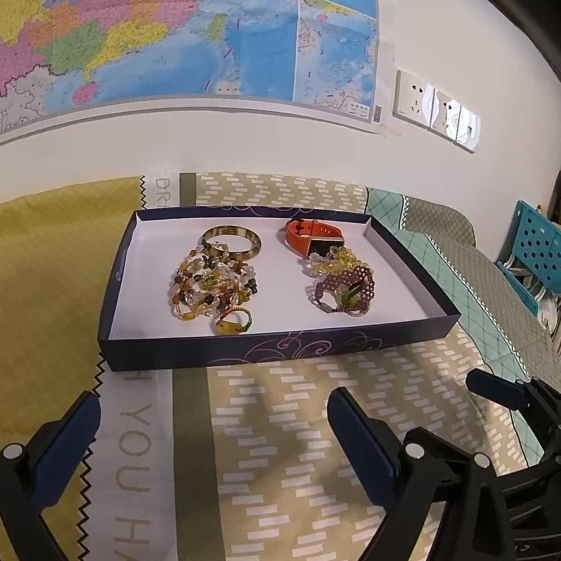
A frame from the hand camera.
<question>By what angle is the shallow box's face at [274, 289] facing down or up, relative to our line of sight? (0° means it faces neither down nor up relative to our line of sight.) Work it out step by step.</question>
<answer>Normal (right, down, forward): x=0.19, y=-0.77, z=-0.61
Result: 50 deg up</answer>
